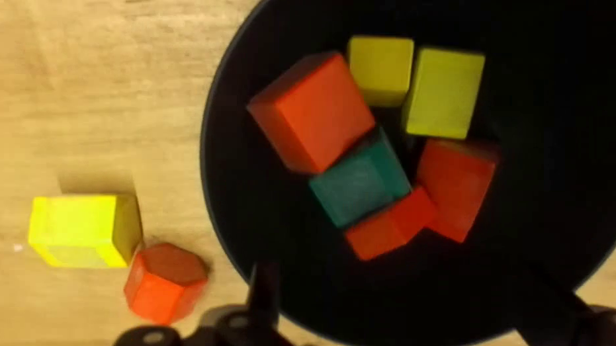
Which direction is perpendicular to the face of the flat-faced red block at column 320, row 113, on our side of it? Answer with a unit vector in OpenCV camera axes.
(0.42, 0.18, -0.89)
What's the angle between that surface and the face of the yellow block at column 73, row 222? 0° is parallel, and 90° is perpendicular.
38 degrees
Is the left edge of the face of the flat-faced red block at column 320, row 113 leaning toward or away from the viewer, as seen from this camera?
toward the viewer
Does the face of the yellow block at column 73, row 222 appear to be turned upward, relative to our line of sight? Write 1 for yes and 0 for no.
1
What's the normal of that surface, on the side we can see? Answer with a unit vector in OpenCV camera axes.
(0.00, -0.31, -0.95)
